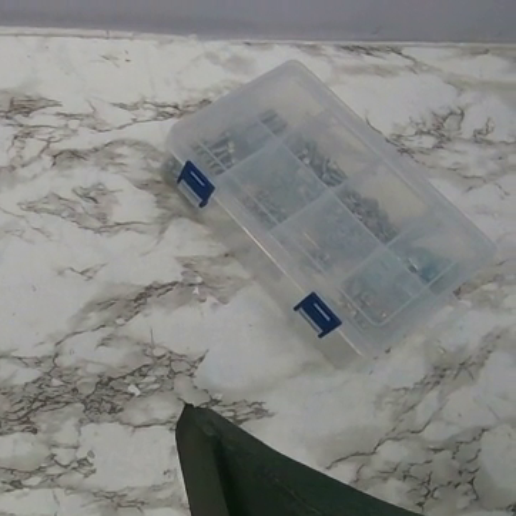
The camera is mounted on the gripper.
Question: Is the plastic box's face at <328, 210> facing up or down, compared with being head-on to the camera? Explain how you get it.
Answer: Normal (right, down, forward): x=0.41, y=-0.48, z=-0.77
Result: up

